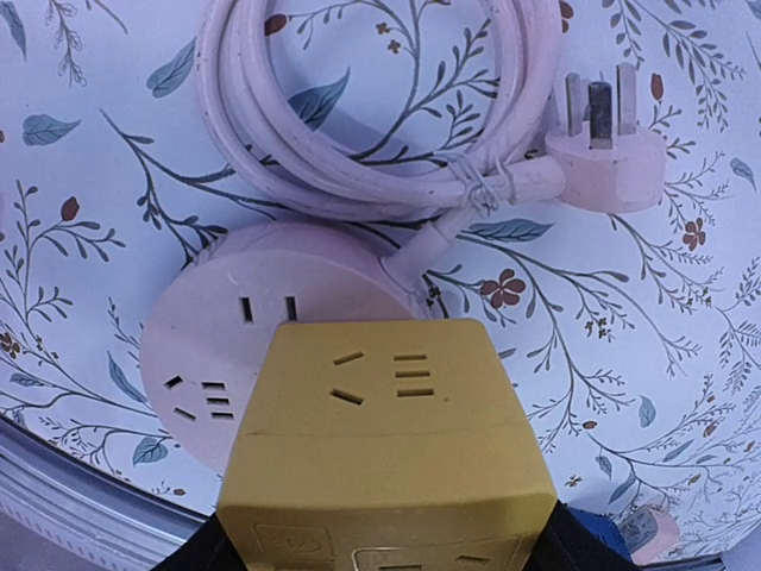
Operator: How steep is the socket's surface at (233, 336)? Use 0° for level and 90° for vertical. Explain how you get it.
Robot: Normal (right, down, forward): (0.02, 0.39, -0.92)
Up: (0.03, 0.41, -0.91)
Result: 1°
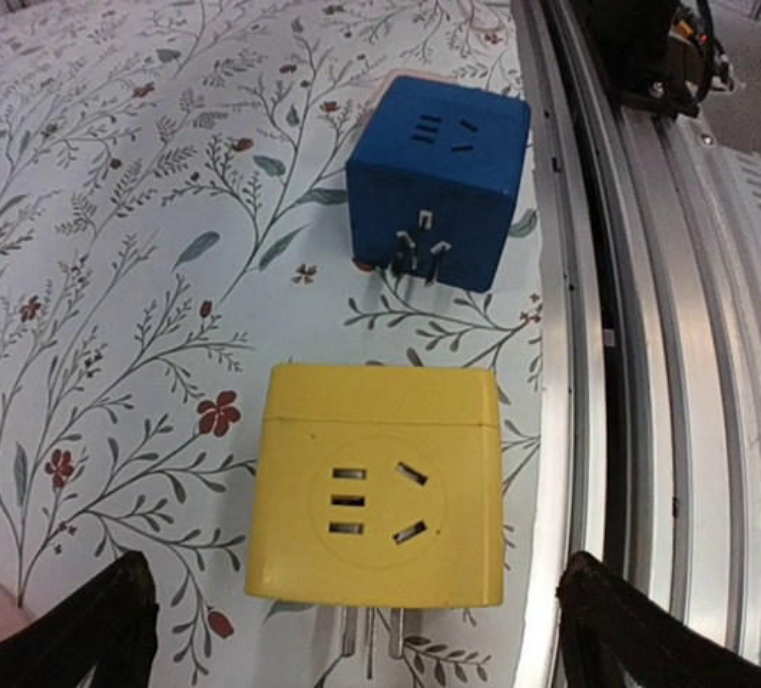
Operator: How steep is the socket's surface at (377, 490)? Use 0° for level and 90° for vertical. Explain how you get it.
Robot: Normal (right, down, forward): (-0.02, -0.47, -0.88)
Up: (-0.01, -0.45, -0.89)
Result: 1°
